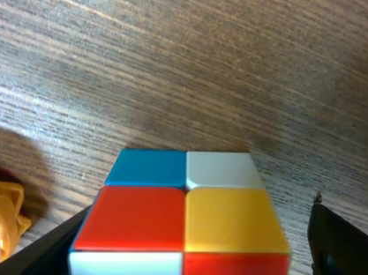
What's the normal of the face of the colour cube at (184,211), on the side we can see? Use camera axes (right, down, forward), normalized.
x=0.01, y=-0.90, z=-0.43
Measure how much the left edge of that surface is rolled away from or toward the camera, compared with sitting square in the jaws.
2° toward
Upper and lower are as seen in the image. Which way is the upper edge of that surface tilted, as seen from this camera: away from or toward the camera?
Away
